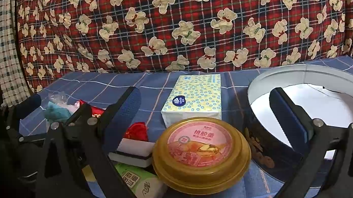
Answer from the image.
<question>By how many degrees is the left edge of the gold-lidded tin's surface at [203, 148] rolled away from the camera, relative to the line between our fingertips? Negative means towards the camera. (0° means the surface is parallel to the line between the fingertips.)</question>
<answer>4</answer>
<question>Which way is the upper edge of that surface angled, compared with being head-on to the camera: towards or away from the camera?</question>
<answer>away from the camera</answer>
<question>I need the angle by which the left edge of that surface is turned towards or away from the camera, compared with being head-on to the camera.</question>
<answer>away from the camera by 5°</answer>
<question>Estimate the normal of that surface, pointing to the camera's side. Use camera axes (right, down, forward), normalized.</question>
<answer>[-0.13, -0.83, -0.55]</answer>
